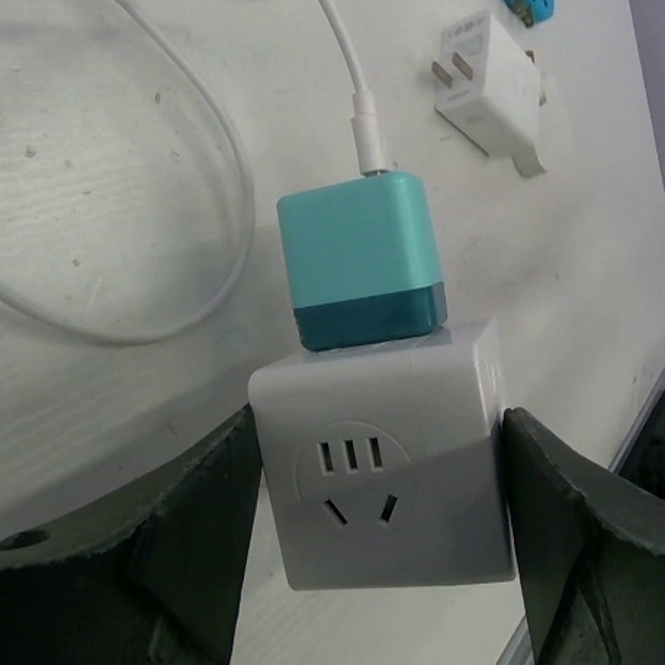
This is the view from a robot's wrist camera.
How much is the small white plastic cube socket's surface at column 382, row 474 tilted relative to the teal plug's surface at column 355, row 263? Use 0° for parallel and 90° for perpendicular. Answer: 2 deg
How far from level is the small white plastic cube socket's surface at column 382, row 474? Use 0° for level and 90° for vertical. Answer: 61 deg
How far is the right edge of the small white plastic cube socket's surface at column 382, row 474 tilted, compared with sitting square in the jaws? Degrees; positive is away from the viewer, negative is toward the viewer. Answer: -10
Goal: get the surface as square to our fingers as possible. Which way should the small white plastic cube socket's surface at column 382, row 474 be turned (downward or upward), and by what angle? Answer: Turn it downward by 43 deg
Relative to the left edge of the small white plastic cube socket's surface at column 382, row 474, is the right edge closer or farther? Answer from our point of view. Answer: Closer
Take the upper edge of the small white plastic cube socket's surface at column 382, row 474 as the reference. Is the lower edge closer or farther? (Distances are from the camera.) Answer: Farther
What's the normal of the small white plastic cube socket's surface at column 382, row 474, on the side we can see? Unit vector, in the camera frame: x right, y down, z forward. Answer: (-0.31, 0.11, -0.94)
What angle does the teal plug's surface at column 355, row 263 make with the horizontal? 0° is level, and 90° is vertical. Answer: 60 deg
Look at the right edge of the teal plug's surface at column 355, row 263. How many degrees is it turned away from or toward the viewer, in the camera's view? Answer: Toward the viewer by 16 deg
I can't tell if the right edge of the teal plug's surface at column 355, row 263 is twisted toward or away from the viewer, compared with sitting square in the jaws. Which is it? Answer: Toward the viewer
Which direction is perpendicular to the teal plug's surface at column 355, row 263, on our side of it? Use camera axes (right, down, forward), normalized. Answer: (-0.31, 0.07, -0.95)
